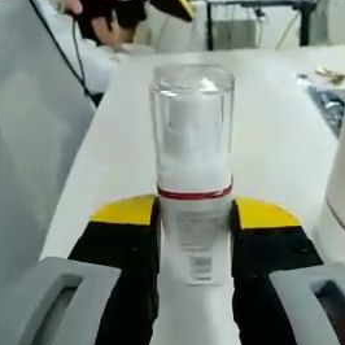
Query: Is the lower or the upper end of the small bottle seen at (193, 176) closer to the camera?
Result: The upper end.
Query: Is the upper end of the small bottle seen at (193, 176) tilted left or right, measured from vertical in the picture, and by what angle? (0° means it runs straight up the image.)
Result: Left by 1°.
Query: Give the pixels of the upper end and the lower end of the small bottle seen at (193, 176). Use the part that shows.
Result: (191, 65) and (196, 285)
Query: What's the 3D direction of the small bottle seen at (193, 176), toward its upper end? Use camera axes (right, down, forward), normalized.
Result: [-0.03, -0.93, -0.38]
